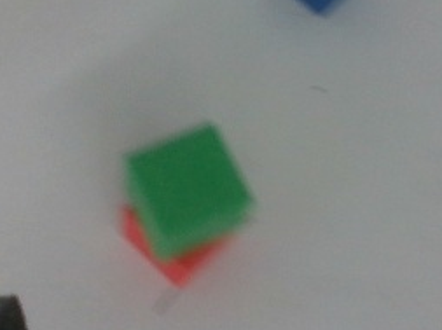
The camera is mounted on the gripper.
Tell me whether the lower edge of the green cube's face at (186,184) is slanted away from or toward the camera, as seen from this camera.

Toward the camera

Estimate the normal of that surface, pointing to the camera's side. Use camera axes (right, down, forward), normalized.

(0.12, -0.31, -0.94)

